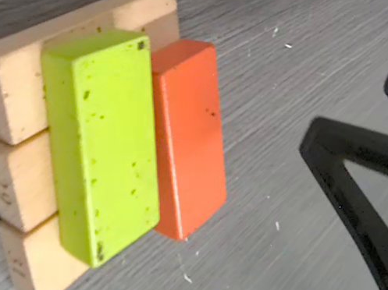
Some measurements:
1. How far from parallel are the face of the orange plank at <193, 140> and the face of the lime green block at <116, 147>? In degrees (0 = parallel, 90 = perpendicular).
4°
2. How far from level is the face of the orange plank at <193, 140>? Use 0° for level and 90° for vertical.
2°
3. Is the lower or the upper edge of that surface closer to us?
upper
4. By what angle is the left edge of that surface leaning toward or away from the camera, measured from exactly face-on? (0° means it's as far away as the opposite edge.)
55° toward
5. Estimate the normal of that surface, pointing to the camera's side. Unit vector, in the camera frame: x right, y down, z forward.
[0.80, 0.20, -0.56]
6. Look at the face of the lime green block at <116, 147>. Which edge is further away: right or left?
right
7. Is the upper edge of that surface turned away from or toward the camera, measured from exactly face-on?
toward
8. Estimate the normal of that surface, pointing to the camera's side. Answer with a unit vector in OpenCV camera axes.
[0.76, 0.22, -0.61]
